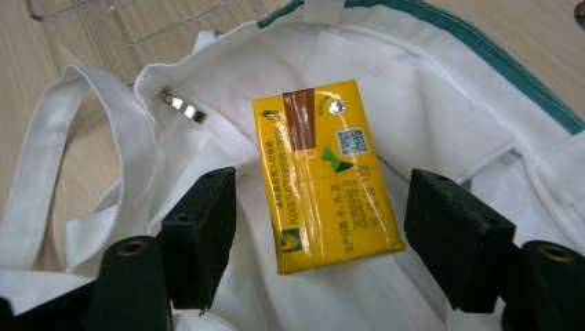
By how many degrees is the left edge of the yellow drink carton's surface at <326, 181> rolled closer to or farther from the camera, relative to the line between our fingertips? farther by 7°
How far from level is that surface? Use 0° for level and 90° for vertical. 4°
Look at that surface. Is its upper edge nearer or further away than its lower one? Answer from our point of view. further away
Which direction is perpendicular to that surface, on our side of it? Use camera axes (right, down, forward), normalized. (-0.12, -0.34, -0.93)
